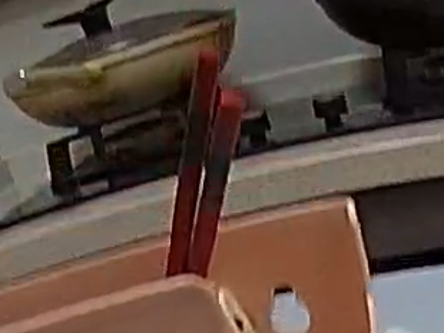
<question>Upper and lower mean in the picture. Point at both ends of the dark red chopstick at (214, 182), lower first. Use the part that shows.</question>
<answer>(196, 275) and (233, 91)</answer>
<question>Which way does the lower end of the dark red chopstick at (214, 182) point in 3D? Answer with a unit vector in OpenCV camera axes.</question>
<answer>(-0.16, 0.83, 0.53)</answer>
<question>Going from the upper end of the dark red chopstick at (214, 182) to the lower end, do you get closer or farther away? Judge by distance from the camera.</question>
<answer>Farther away</answer>
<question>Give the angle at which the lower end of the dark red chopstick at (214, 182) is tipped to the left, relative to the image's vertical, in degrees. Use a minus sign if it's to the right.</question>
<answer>11</answer>
